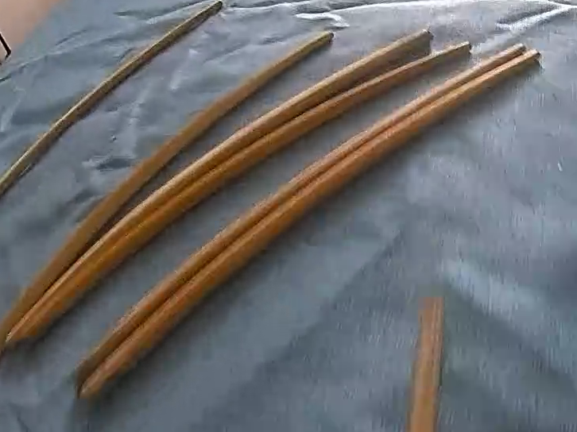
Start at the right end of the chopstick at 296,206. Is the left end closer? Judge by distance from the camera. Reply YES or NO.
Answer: YES
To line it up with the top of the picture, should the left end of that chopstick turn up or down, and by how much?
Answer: Turn it 38° up.
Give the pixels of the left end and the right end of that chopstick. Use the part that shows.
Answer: 85,400 and 537,51
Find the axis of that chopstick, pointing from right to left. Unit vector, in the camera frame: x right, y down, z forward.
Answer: x=-0.77, y=0.60, z=-0.23
